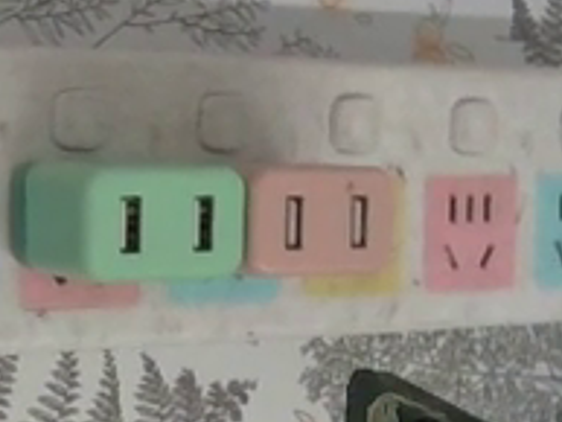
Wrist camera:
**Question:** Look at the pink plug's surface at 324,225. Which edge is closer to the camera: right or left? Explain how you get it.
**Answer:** Normal (right, down, forward): [0.56, 0.06, -0.82]
Result: Left.

